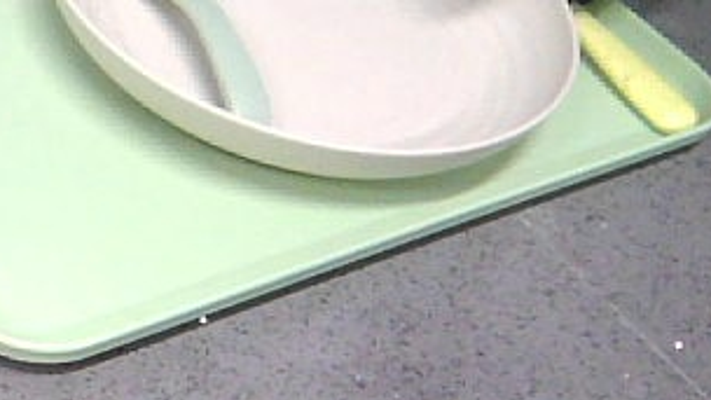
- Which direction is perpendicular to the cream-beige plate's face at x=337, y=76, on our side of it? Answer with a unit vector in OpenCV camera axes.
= [0.33, -0.73, -0.60]
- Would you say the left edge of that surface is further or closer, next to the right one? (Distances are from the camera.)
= Closer.
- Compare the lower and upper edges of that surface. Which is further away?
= The upper edge.
